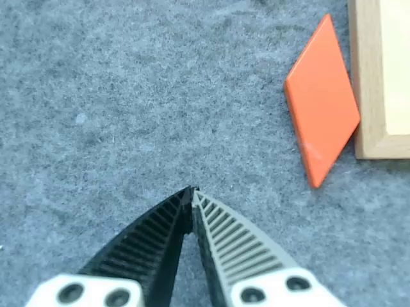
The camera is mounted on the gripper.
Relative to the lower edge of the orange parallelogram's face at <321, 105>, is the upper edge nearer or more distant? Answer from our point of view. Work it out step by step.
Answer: Normal (right, down, forward): x=-0.09, y=-0.10, z=-0.99
Result: More distant
